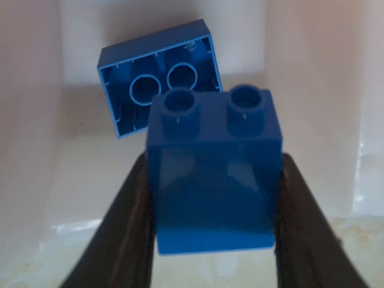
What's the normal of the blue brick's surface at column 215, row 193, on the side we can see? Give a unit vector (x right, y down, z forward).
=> [-0.01, 0.64, -0.77]
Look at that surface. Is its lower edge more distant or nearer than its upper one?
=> more distant
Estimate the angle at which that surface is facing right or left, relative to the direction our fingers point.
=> right by 2 degrees
